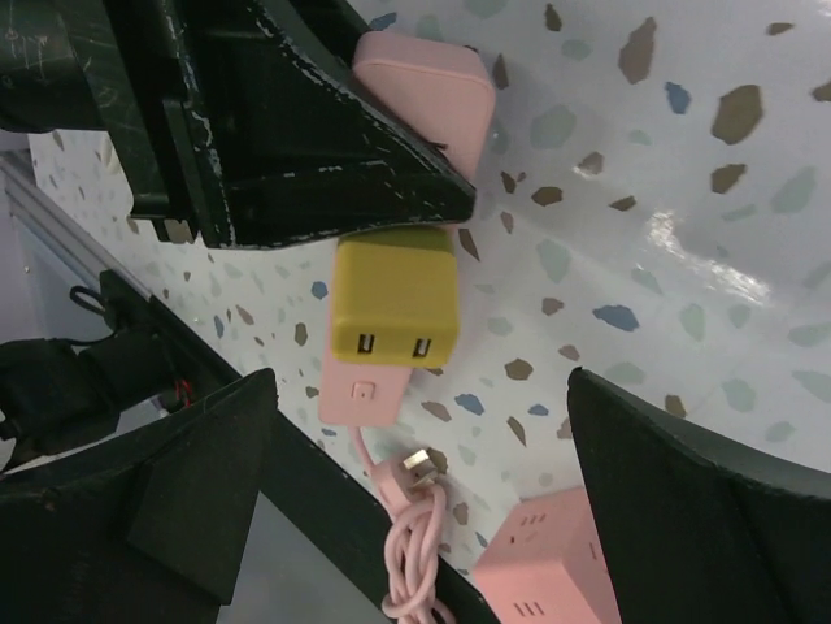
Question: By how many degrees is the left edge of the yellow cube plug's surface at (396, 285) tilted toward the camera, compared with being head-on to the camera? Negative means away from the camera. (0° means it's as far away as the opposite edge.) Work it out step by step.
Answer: Normal (right, down, forward): x=0.16, y=-0.53, z=-0.83
Result: 9

